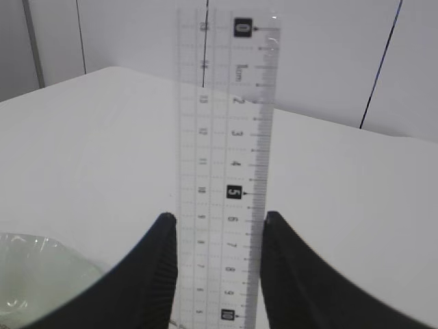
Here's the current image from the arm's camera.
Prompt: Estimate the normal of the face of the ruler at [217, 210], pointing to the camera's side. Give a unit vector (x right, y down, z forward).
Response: [-0.14, 0.32, -0.94]

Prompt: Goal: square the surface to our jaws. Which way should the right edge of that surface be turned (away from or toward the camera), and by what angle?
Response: turn it away from the camera by 9°

